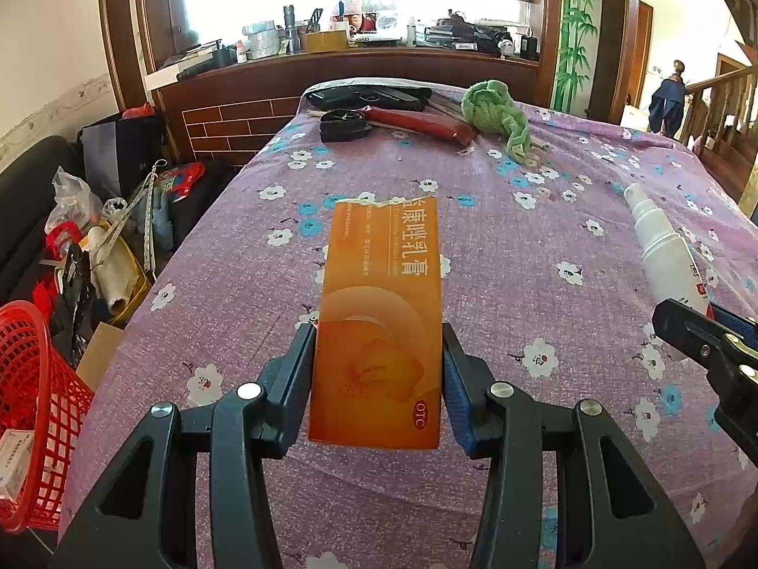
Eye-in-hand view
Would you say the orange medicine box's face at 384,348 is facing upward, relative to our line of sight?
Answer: yes
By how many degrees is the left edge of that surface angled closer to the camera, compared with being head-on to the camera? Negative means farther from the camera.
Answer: -6
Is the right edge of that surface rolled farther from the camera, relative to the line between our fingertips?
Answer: no
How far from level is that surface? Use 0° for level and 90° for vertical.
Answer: 20 degrees
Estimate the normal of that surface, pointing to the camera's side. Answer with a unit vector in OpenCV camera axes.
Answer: x=-0.12, y=-0.36, z=-0.92
